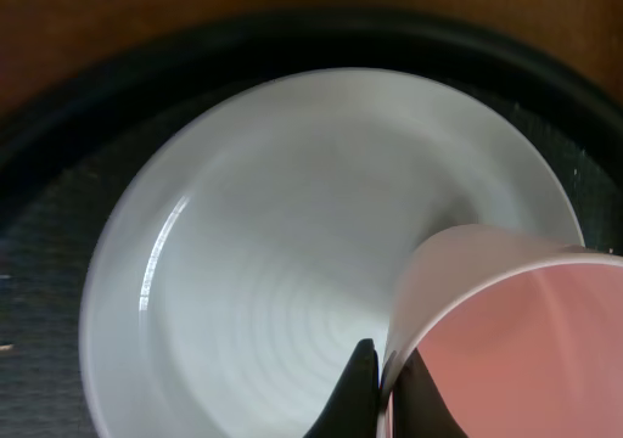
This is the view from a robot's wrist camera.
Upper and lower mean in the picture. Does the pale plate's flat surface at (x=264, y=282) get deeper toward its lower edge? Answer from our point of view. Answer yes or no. yes
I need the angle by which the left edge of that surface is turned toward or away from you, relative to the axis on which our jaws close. toward by 14°
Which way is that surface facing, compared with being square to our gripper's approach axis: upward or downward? up
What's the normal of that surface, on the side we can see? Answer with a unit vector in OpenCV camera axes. [0.05, 0.09, -1.00]
